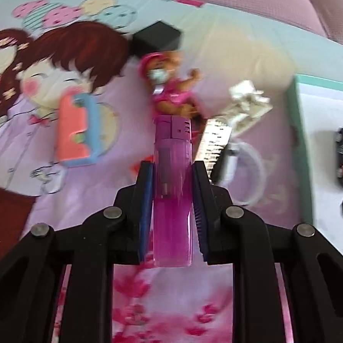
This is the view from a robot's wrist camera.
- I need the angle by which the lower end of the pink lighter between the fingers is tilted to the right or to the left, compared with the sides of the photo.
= 0 deg.
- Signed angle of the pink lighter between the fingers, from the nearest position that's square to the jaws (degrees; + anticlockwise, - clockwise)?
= 0
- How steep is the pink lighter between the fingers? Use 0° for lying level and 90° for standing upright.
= 15 deg.
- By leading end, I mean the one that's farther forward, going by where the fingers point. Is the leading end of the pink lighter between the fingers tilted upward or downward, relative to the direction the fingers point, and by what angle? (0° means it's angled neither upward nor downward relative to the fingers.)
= Up by 57 deg.
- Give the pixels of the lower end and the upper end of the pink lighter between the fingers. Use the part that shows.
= (172, 266) and (173, 115)
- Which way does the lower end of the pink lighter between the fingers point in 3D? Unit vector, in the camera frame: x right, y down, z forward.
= x=-0.01, y=1.00, z=-0.05
